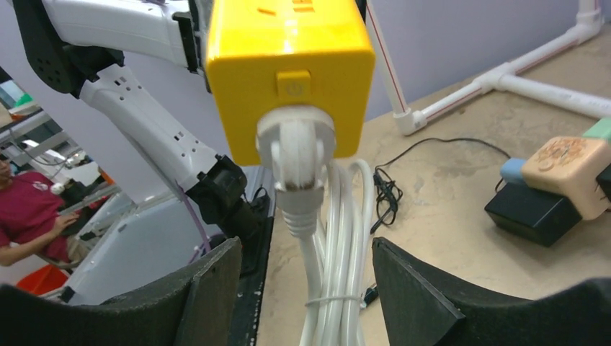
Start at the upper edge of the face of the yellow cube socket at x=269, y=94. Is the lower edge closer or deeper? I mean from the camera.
deeper
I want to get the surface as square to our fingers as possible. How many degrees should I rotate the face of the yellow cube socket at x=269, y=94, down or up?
turn it up by 8°
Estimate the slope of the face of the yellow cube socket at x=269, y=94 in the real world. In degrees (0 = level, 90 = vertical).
68°
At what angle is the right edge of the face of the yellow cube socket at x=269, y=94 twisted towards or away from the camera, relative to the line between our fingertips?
away from the camera by 7°
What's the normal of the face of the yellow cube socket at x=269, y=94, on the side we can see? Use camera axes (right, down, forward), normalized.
(0.11, 0.80, -0.59)
